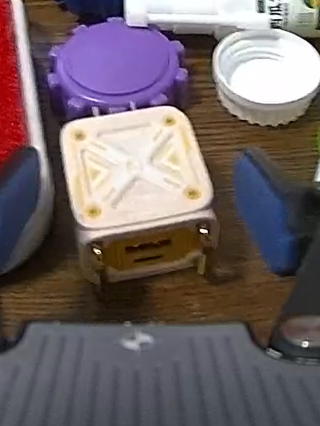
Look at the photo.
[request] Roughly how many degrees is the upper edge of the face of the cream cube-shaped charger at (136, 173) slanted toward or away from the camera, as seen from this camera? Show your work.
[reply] Normal (right, down, forward): (0.00, -0.53, -0.85)
Result: 36° away from the camera
